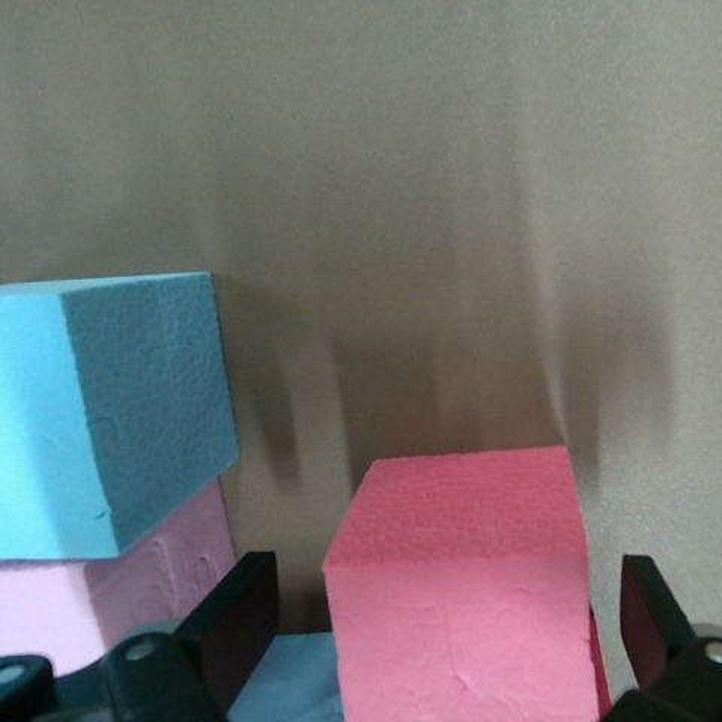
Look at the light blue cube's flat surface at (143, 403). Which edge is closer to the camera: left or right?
left
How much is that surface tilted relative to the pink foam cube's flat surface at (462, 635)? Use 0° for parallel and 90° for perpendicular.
88°
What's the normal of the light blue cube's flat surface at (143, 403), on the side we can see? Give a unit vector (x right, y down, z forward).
[0.95, -0.05, -0.30]
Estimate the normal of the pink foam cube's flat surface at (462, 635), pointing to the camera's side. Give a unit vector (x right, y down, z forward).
[-0.25, 0.20, -0.95]
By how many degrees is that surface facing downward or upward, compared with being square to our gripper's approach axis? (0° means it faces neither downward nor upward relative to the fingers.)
7° down
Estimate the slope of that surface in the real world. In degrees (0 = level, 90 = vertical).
1°
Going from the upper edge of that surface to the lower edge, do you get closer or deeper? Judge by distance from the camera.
deeper
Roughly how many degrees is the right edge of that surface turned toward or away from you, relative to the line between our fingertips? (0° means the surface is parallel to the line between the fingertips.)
3° toward
